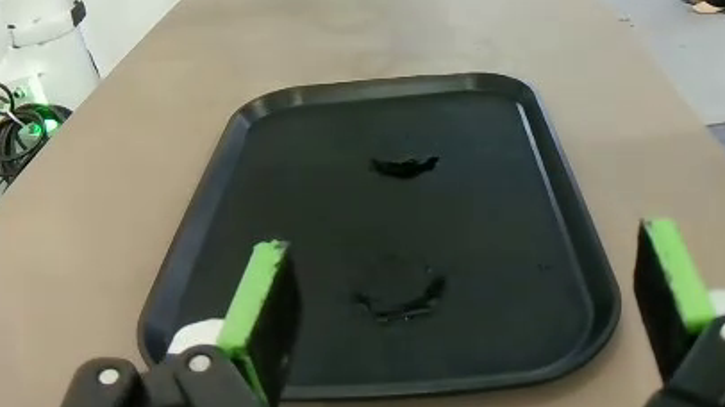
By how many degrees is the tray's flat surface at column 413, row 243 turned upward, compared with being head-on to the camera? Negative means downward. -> 50
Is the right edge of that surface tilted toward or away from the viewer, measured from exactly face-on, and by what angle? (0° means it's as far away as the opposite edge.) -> 7° toward the viewer.
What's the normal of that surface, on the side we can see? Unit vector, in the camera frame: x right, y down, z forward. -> x=-0.12, y=-0.80, z=-0.59
